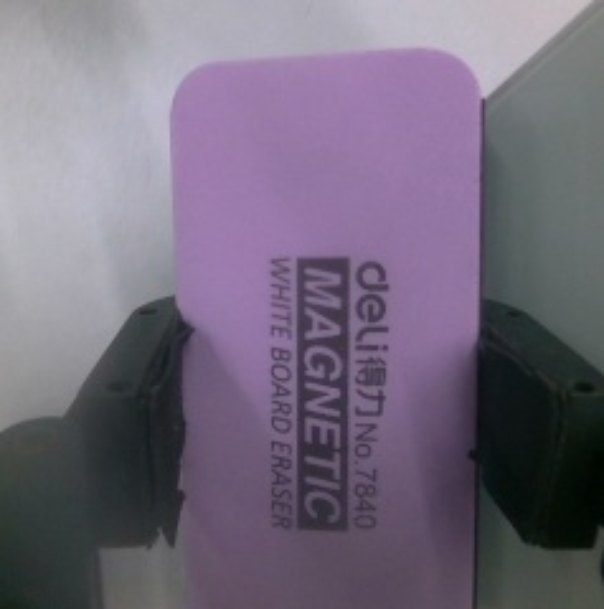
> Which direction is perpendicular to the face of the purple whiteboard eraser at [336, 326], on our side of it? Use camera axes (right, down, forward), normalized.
[-0.05, 0.06, -1.00]
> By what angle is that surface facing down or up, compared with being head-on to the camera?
Down by 6°
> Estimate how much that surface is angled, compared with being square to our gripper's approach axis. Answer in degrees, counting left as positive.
6
